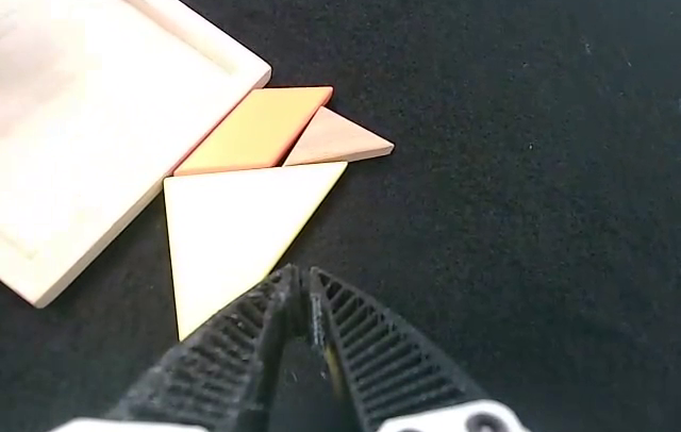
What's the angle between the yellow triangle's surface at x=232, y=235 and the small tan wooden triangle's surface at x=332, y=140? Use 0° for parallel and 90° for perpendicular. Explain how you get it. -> Normal (right, down, forward): [0.26, -0.37, -0.89]
Other normal: [0.27, -0.33, -0.91]
Result: 2 deg
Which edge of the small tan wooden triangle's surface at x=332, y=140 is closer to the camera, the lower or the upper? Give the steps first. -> Normal (right, down, forward): [0.27, -0.33, -0.91]
Result: lower
